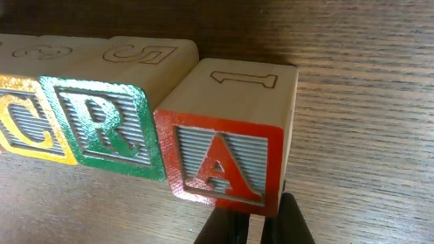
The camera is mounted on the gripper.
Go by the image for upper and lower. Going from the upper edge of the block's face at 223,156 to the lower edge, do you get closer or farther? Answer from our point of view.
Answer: Farther.
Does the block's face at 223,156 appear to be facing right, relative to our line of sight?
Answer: No.
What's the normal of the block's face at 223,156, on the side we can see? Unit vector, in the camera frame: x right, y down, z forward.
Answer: x=-0.32, y=0.57, z=-0.76
